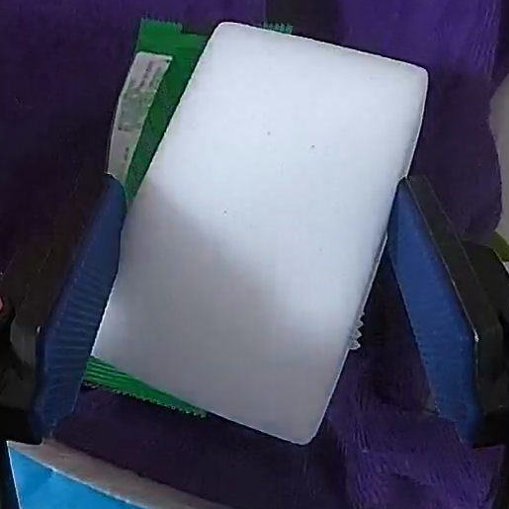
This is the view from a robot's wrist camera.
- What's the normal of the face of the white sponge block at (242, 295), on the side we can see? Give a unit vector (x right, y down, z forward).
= x=-0.18, y=-0.02, z=-0.98
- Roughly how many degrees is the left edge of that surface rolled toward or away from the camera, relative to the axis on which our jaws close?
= 10° away from the camera
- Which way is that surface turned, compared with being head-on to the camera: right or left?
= left
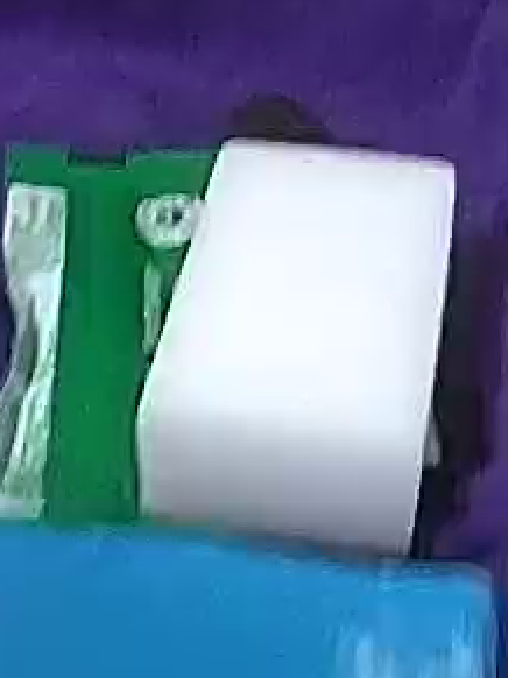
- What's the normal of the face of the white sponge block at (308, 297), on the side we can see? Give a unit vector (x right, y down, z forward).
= x=-0.04, y=-0.68, z=-0.73
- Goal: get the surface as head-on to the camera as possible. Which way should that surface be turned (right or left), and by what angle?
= turn it 1° right
